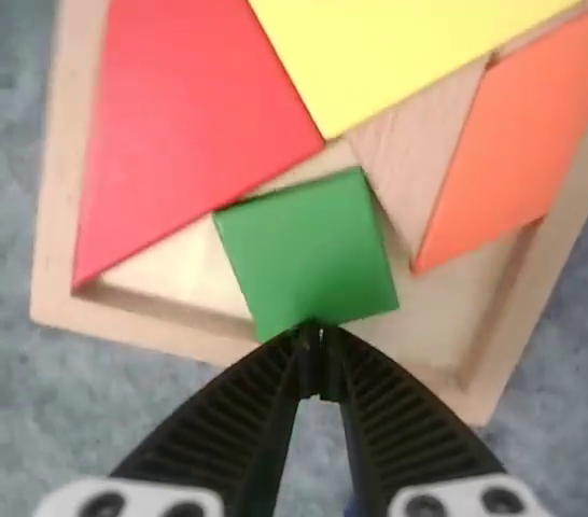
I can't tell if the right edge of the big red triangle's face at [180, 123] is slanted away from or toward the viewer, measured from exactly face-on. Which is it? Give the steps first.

Normal (right, down, forward): x=-0.09, y=0.33, z=-0.94
Result: Toward the viewer

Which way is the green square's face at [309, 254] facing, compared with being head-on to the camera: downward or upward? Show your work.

Normal (right, down, forward): x=-0.09, y=0.36, z=-0.93
Result: Downward

